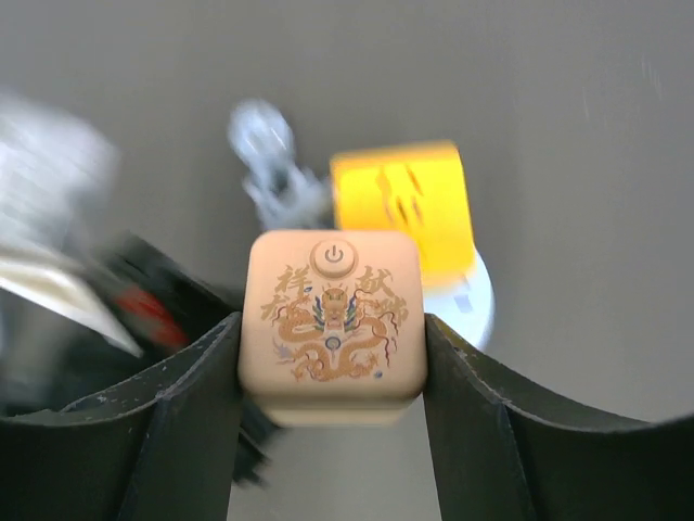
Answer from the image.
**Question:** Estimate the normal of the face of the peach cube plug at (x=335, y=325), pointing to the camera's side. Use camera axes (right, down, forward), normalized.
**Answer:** (0.03, -0.42, -0.91)

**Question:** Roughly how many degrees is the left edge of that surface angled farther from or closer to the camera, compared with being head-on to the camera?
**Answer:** 0°.

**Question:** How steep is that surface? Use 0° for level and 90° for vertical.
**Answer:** 20°.

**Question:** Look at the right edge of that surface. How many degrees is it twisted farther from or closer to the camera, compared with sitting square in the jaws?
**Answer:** 1° farther from the camera.

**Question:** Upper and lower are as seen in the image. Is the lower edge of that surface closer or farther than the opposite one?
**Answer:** Closer.

